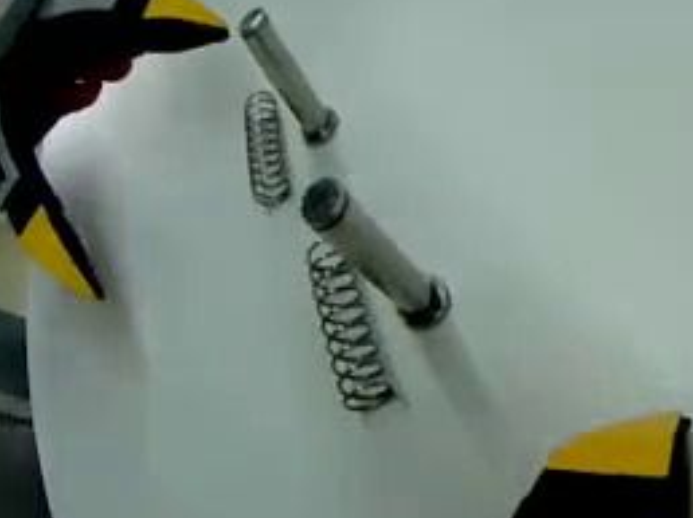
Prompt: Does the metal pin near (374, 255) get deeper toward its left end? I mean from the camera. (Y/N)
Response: N

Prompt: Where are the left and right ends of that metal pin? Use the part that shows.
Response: (309, 187) and (443, 318)

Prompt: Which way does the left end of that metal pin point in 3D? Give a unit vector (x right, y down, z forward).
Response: x=-0.51, y=-0.42, z=-0.75

